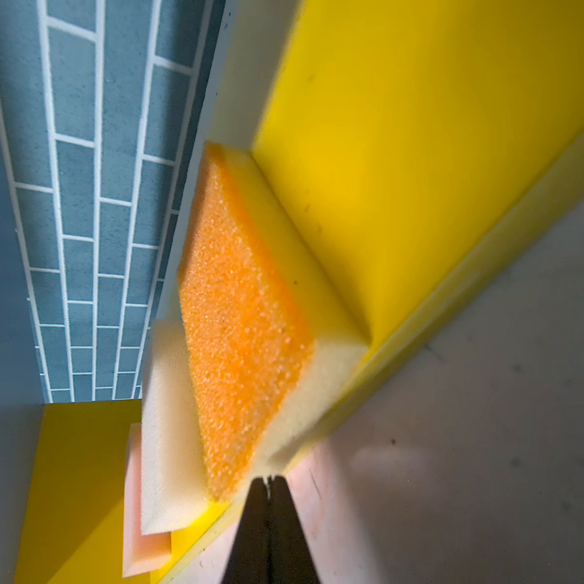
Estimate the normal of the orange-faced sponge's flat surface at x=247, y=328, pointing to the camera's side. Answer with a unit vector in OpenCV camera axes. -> [-0.82, -0.07, -0.57]
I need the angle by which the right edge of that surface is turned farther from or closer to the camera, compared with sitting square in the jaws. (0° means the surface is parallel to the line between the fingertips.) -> 60° closer to the camera
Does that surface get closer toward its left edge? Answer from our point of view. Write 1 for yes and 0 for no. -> 0
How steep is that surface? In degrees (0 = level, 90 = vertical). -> 4°
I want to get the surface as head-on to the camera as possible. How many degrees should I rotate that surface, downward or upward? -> turn it 2° downward
